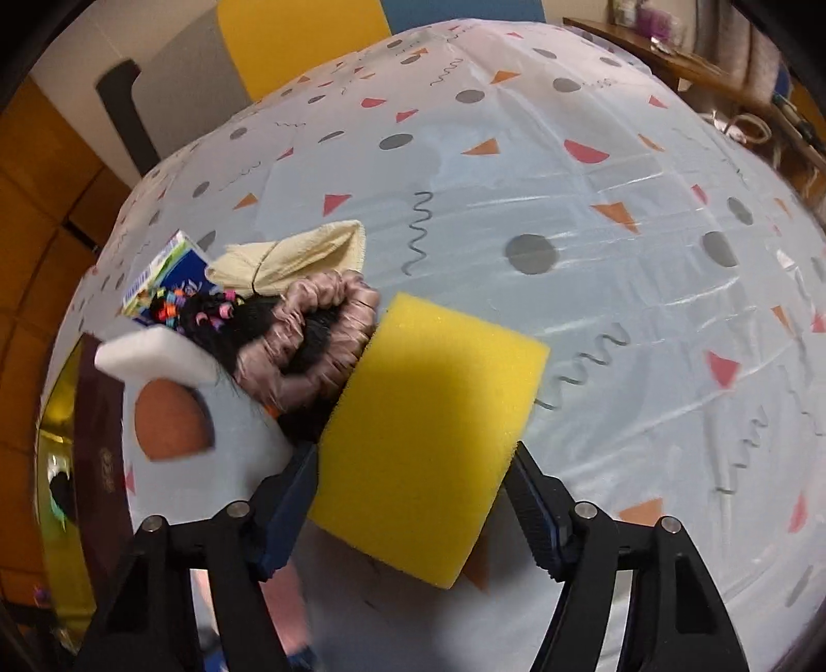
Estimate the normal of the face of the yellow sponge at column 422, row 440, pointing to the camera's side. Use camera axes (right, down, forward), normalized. (-0.14, -0.40, -0.90)
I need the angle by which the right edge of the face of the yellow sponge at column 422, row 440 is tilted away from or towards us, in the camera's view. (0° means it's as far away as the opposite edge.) 6° towards
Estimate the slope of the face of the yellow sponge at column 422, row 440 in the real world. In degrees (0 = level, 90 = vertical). 4°
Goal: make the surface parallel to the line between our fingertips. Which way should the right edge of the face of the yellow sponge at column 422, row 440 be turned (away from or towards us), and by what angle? turn it 9° away from us
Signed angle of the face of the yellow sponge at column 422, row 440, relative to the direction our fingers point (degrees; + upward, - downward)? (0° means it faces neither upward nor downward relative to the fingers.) 34
